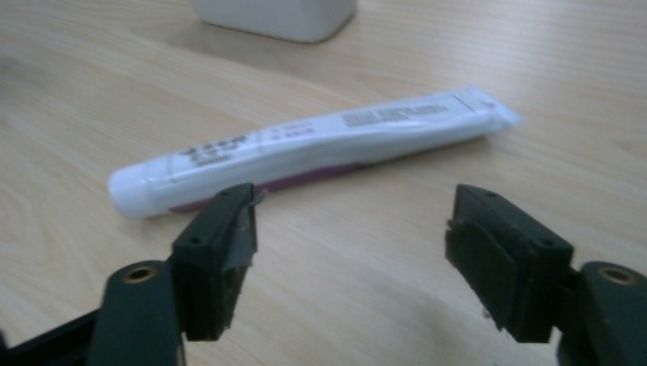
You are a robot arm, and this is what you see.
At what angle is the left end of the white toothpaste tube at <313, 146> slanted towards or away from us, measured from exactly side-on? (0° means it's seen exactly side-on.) Towards us by 3 degrees
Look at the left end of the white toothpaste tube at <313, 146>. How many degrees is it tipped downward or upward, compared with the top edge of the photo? Downward by 13 degrees
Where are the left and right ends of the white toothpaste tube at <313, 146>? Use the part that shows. <109, 193> and <517, 100>
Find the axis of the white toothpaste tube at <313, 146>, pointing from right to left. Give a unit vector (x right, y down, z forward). [-0.97, 0.22, -0.04]
